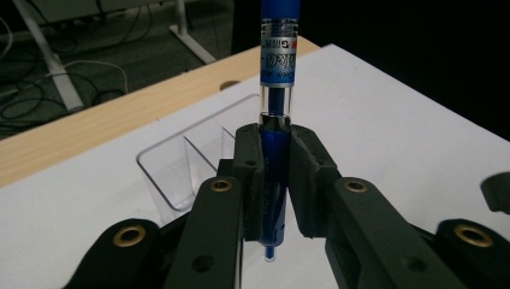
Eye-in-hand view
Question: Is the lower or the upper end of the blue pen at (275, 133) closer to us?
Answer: the upper end

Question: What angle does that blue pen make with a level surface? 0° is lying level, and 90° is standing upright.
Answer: 51°

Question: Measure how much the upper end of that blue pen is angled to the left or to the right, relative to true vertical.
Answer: to the left by 14°

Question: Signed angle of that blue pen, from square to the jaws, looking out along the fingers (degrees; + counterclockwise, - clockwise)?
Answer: -1

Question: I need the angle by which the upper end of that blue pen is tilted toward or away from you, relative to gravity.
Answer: away from me by 38°

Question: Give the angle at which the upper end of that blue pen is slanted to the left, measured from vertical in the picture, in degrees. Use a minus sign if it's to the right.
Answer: -2

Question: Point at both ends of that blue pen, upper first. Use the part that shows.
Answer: (279, 0) and (271, 260)

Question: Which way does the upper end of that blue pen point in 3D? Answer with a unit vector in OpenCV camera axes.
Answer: x=0.01, y=-0.98, z=-0.19

